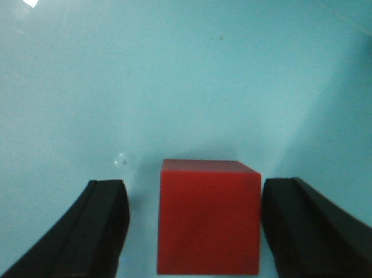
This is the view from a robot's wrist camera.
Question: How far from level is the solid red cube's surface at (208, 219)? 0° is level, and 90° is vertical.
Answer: 3°

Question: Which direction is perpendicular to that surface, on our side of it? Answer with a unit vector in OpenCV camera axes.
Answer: x=0.06, y=0.00, z=-1.00

